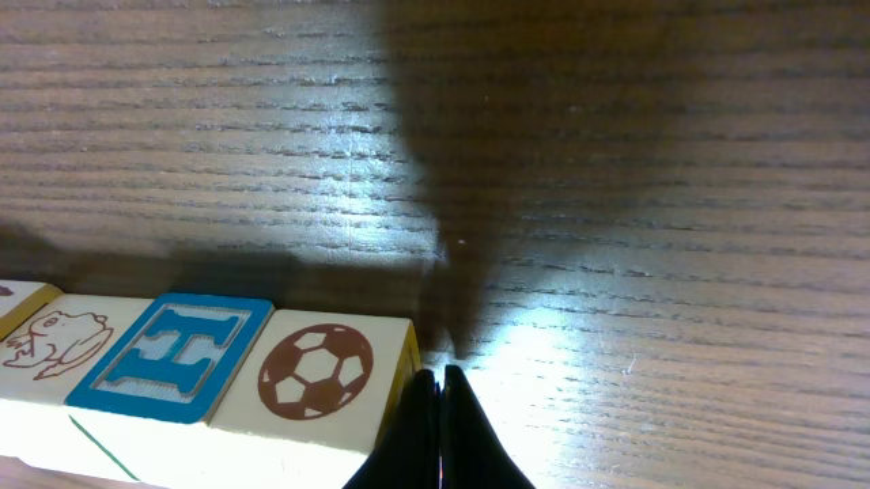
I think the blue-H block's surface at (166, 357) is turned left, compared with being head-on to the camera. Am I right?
yes

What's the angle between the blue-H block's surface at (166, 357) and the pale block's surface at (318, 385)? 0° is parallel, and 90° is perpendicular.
3 degrees

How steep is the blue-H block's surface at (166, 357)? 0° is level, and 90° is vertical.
82 degrees

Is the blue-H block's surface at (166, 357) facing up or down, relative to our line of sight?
up

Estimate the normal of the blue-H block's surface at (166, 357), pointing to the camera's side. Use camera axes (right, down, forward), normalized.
[-0.12, -0.69, -0.71]

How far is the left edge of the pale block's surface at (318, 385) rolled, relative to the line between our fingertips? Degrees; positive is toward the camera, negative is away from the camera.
-5

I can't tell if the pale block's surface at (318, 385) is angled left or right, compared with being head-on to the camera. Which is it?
left

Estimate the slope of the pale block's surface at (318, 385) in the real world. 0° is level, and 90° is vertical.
83 degrees

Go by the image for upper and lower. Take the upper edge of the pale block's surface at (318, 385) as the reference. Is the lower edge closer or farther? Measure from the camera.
closer

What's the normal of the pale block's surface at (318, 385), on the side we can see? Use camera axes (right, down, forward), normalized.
[-0.08, -0.70, -0.71]

